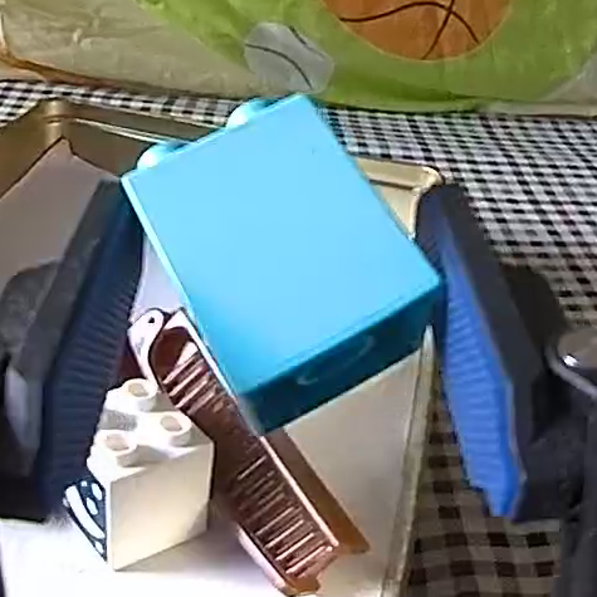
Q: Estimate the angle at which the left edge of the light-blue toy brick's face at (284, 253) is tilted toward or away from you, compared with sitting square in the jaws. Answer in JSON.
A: {"direction": "away", "degrees": 5}
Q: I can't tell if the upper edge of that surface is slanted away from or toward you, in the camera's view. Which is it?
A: Away.
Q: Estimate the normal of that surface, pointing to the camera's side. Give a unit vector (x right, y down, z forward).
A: [-0.04, -0.36, -0.93]
